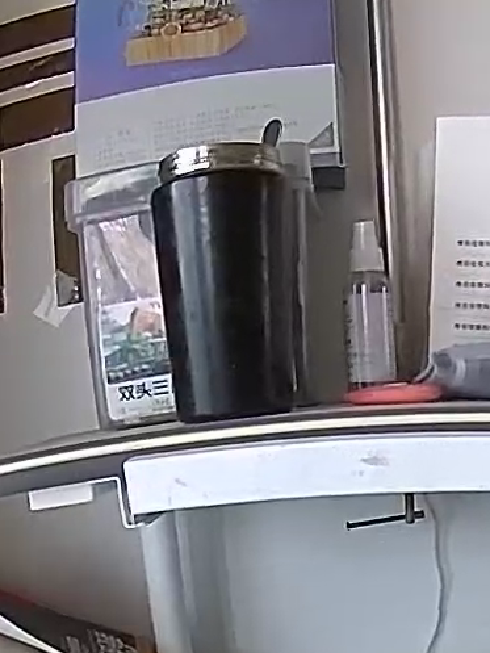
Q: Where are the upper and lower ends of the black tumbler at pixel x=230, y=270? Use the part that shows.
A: x=219, y=125 and x=243, y=418
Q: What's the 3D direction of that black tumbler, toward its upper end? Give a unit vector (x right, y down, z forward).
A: [-0.11, -0.99, 0.04]
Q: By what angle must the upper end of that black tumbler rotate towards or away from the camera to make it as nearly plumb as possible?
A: turn it 2° away from the camera
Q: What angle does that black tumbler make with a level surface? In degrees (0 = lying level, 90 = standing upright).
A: 88°
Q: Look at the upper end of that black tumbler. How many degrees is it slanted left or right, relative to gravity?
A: 1° left
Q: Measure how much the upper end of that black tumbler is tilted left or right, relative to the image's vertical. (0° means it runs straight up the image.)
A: 5° left
